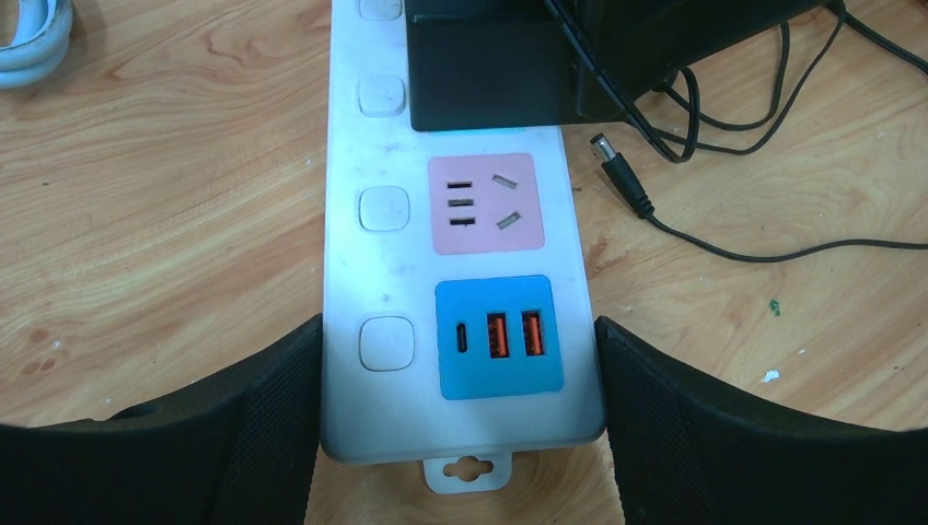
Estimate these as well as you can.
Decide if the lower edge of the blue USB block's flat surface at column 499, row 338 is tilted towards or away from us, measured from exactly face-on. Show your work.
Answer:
Normal (right, down, forward): [0.02, -0.34, -0.94]
Result: Towards
